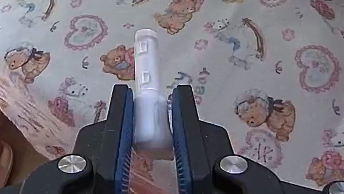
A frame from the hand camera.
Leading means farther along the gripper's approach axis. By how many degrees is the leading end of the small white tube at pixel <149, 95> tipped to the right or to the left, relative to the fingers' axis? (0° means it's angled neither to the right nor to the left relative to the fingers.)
Left by 4 deg
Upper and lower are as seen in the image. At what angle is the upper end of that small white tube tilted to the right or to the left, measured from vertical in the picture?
Left by 4 deg
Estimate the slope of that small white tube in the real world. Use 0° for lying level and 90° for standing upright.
7 deg
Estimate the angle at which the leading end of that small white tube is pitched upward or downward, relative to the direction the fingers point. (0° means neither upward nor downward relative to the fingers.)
Up by 20 deg
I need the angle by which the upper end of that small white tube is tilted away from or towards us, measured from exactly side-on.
Away by 42 deg
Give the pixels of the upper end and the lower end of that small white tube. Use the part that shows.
<144, 29> and <154, 161>
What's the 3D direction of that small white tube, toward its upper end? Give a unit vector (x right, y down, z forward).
[-0.10, -0.76, 0.64]
